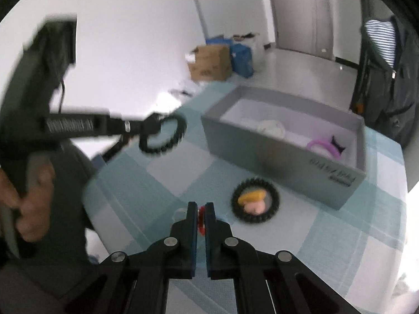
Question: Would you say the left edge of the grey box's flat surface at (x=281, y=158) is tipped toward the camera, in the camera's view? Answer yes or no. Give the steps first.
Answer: Normal (right, down, forward): (-0.59, 0.65, -0.48)
Result: no

